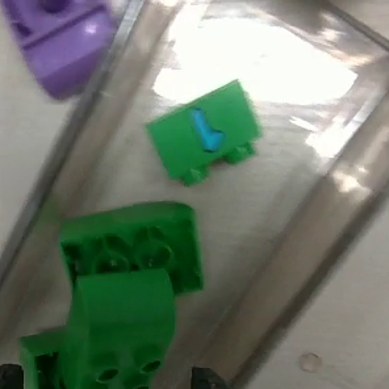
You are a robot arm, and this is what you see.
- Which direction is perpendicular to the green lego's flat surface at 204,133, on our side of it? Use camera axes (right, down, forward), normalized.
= [-0.01, 0.11, -0.99]
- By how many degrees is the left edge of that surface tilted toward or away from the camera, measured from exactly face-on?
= 0°
